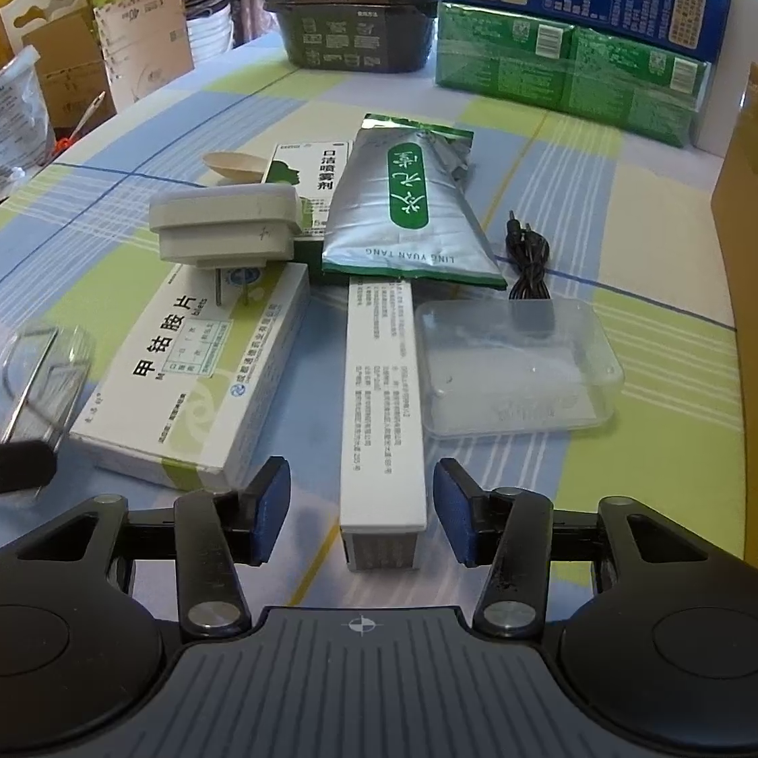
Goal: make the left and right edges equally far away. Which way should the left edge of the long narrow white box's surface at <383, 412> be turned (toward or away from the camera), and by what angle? 0 deg
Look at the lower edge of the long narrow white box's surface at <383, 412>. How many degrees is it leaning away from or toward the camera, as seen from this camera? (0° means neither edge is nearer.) toward by 35 deg
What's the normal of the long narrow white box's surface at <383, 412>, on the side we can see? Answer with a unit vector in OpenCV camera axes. [-0.01, -0.63, -0.77]
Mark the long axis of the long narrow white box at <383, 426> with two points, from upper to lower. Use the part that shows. <382, 280> and <383, 570>
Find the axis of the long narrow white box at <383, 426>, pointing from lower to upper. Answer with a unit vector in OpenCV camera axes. [0.00, -0.78, 0.63]
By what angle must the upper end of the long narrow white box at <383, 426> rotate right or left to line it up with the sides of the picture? 0 deg
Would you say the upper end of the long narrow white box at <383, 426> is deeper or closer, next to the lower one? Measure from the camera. deeper
